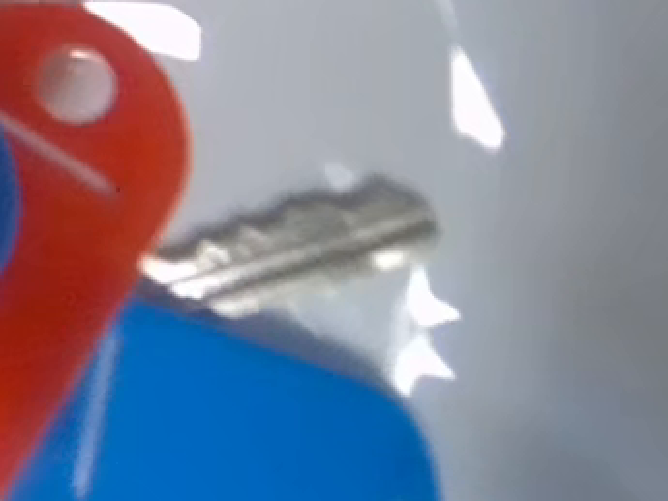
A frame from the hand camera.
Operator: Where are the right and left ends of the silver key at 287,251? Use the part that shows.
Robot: 431,209 and 153,291
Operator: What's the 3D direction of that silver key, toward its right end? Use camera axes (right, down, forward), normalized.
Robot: x=0.87, y=-0.35, z=0.33
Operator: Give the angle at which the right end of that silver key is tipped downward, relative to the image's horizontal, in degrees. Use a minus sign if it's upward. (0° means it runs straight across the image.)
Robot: -17
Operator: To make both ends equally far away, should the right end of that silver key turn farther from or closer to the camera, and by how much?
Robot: turn it 18 degrees closer to the camera
